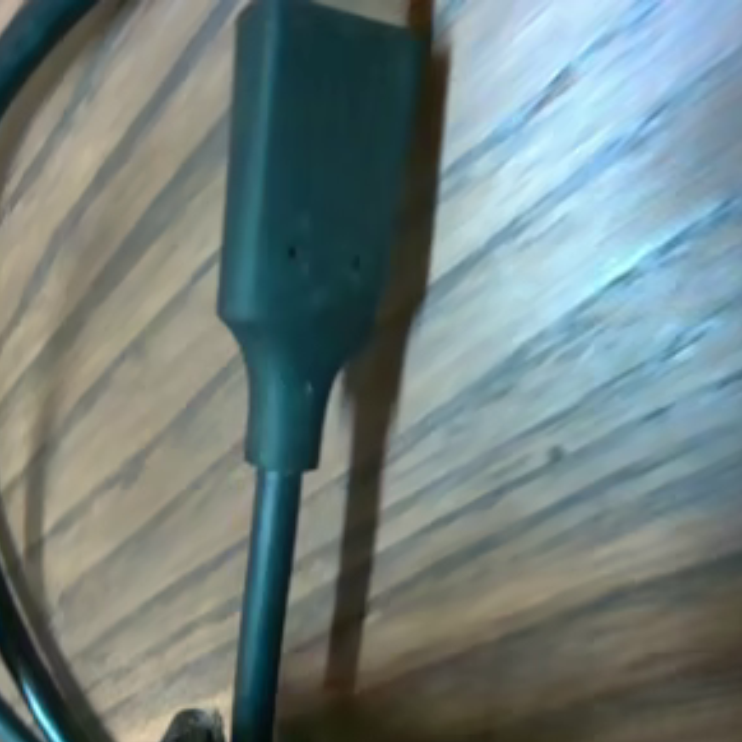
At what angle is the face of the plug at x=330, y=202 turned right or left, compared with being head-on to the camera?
25 deg right
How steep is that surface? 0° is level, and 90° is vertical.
54 deg
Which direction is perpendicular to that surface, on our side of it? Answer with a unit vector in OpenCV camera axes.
[0.46, 0.18, -0.87]
